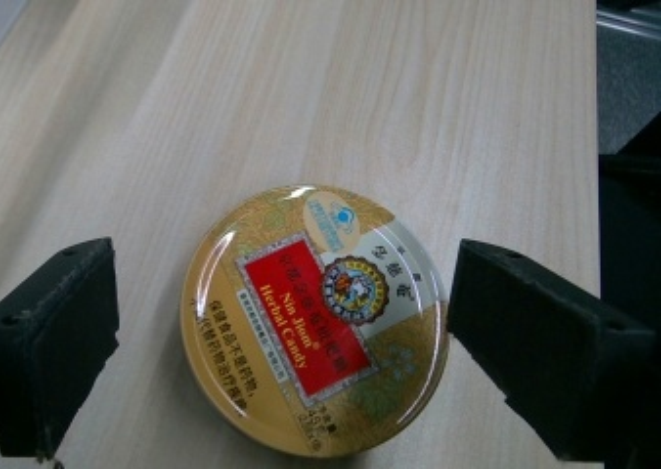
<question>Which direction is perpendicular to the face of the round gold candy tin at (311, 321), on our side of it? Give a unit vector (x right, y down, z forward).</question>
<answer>(0.23, -0.33, -0.92)</answer>
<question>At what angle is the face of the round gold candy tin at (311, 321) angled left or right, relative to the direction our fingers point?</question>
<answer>3° right</answer>
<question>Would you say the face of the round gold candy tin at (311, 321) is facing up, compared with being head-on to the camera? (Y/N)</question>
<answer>Y</answer>
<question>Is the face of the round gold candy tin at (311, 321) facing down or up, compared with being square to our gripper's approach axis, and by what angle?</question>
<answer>37° up</answer>
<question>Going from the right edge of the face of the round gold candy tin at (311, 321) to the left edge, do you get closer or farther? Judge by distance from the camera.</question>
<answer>closer</answer>
